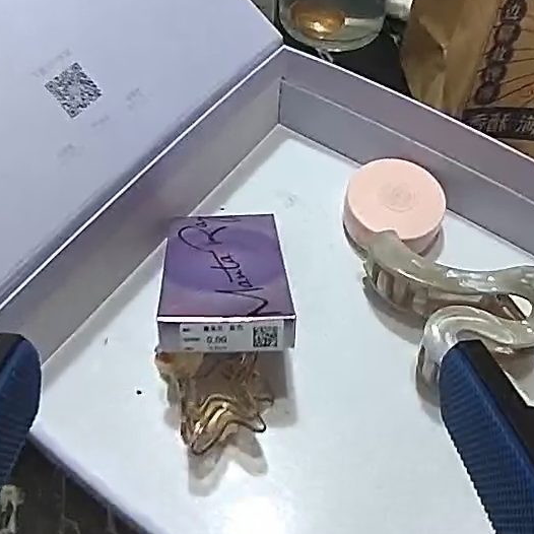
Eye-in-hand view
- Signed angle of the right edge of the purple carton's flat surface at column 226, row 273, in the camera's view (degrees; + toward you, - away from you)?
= 0
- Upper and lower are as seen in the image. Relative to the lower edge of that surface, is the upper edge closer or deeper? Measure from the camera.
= Deeper.
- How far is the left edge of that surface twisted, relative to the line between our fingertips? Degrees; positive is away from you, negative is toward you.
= 0
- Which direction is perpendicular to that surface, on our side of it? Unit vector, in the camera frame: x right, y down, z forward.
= (0.03, -0.87, -0.50)
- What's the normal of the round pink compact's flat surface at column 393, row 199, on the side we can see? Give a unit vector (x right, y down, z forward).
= (0.02, -0.51, -0.86)
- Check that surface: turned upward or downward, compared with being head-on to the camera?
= Up.
